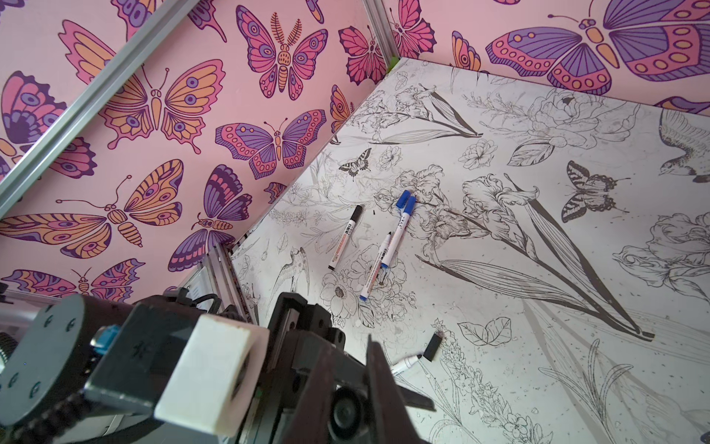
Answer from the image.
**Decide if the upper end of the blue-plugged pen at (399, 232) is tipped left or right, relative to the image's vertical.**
Right

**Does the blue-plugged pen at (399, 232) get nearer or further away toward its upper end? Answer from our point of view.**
Further away

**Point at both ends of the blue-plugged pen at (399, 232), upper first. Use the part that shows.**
(413, 195) and (384, 268)

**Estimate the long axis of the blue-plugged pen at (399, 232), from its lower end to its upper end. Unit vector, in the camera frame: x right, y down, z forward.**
[0.42, -0.87, 0.24]

